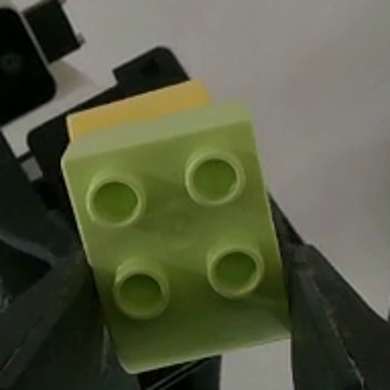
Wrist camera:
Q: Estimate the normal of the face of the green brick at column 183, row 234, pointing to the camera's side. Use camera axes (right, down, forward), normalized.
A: (-0.04, 0.24, -0.97)
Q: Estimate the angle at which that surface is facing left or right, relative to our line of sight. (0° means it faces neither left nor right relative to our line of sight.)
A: Left by 3°
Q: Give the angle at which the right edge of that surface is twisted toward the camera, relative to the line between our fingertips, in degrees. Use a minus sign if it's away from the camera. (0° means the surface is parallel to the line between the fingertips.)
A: 0
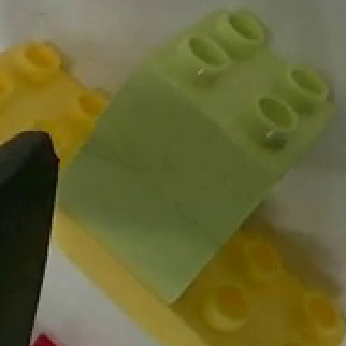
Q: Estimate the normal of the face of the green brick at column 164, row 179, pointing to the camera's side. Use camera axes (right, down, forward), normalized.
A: (-0.38, 0.38, -0.85)
